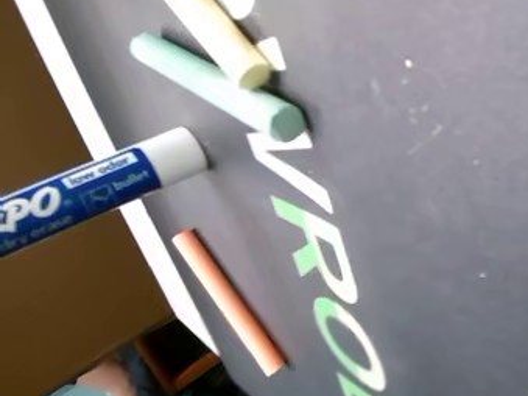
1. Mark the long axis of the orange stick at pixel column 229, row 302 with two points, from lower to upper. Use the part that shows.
column 277, row 371 and column 180, row 233
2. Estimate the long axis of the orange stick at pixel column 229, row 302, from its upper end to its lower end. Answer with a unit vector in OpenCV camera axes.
[0.53, 0.82, -0.22]
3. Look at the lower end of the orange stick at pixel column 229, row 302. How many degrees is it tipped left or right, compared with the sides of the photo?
Right by 35°.
